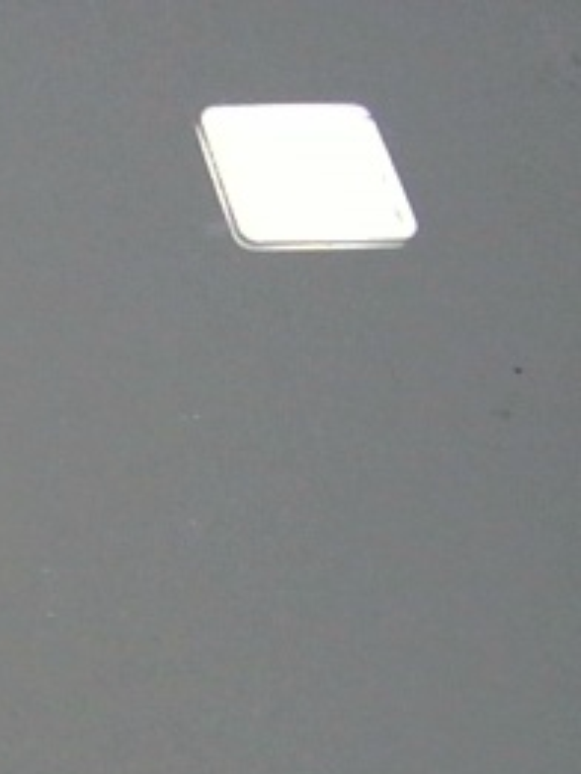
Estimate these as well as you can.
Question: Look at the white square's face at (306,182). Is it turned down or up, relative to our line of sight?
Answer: Up

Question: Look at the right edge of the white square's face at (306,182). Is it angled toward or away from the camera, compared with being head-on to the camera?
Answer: Away

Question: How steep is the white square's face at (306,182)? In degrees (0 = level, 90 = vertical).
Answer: 0 degrees

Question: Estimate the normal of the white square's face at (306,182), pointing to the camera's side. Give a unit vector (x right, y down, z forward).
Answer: [0.42, -0.62, -0.66]

